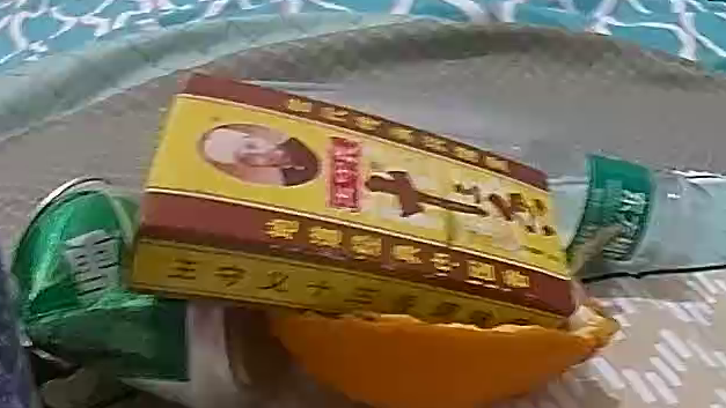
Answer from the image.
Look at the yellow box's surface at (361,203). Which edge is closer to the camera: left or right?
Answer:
The left edge
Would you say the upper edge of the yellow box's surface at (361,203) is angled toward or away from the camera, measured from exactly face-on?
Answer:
Away from the camera
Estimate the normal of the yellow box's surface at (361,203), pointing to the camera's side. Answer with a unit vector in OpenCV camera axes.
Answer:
[0.37, -0.65, -0.66]
